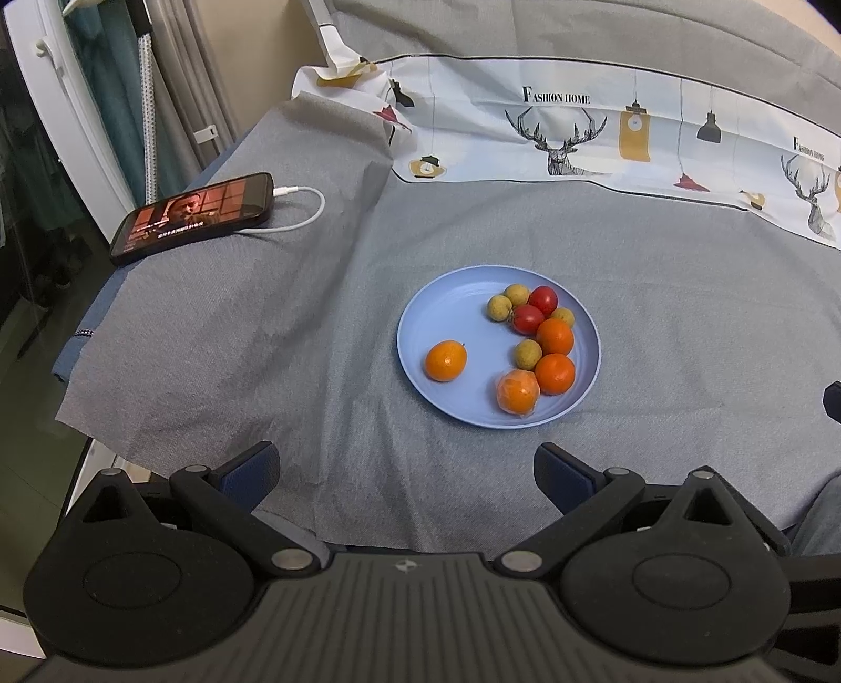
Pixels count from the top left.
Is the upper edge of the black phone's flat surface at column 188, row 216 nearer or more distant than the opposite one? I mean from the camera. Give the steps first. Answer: Normal (right, down, forward): x=0.04, y=-0.57, z=-0.82
Result: more distant
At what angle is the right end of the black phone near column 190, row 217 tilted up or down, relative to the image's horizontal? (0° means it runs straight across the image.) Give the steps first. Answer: Ends: right column 276, row 195; left column 107, row 245
Result: 17 degrees up
